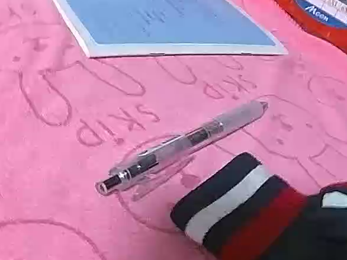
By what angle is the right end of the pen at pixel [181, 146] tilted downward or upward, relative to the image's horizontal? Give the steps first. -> Ends: right [267, 105]; left [96, 189]
Result: Up by 26 degrees.
